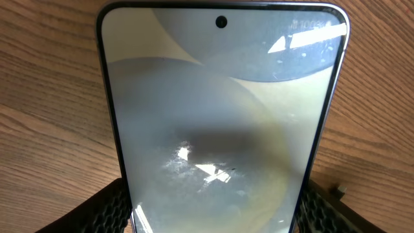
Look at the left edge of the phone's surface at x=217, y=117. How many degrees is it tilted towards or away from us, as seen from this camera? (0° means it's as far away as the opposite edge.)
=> Away by 1 degree.
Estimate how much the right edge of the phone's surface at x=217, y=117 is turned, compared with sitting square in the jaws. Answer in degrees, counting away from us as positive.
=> -3
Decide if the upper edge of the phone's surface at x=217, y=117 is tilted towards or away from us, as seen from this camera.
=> Towards.
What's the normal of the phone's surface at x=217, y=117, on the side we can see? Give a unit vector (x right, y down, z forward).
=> [-0.05, 0.42, -0.91]
